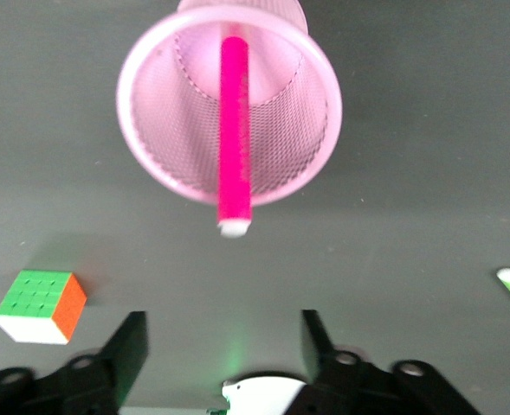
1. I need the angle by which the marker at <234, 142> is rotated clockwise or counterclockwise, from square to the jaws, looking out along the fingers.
clockwise by 1 degree
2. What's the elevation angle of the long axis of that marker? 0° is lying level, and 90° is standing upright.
57 degrees
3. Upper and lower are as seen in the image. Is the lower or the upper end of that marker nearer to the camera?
the lower end
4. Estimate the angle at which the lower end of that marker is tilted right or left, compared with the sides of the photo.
0 degrees
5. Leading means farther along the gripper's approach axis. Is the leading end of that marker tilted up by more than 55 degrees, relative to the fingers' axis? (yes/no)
yes
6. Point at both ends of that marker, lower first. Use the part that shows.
<234, 237> and <234, 36>
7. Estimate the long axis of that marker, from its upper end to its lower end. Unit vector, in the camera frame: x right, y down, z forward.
[0.01, 0.97, -0.23]
